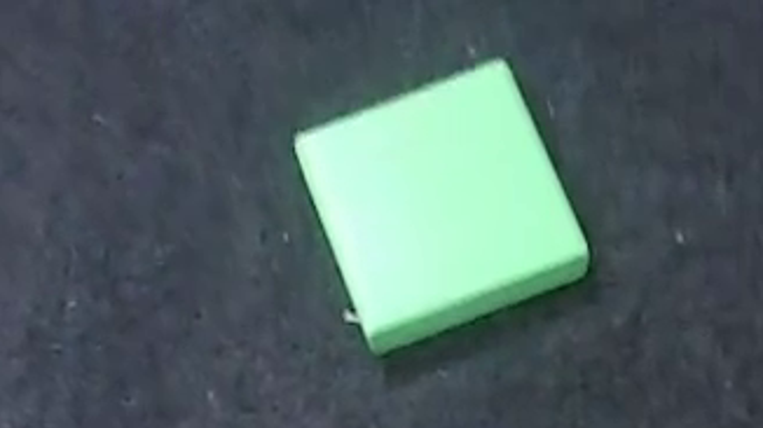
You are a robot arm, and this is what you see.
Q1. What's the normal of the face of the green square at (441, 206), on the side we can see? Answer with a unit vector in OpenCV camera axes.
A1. (-0.11, -0.46, -0.88)

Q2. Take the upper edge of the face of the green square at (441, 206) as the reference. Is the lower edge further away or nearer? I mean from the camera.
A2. Nearer.

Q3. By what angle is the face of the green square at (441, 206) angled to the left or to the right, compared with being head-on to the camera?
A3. To the left by 4°.

